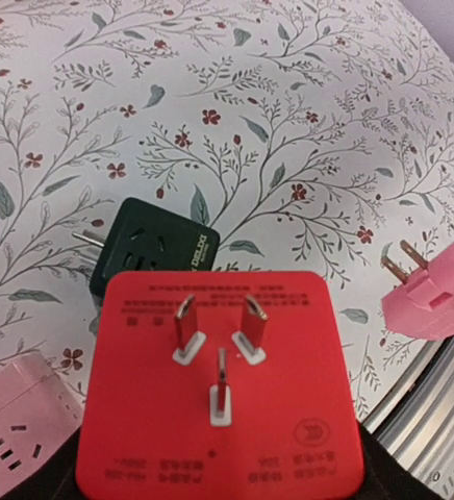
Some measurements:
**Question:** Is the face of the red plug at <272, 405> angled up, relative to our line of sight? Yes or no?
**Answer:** yes

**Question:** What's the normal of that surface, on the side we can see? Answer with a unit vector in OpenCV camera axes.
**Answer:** (0.05, -0.67, -0.74)

